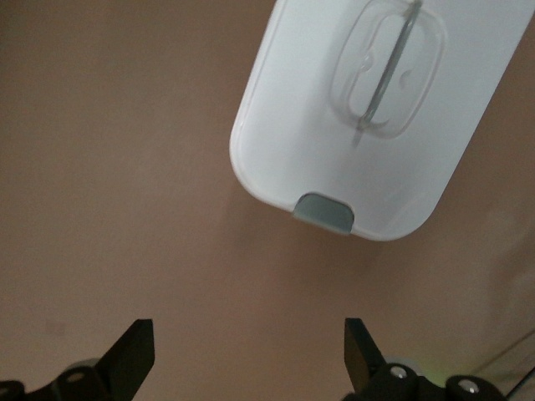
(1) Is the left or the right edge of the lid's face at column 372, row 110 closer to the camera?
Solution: The left edge
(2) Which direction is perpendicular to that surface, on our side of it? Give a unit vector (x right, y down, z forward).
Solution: [0.10, 0.26, -0.96]
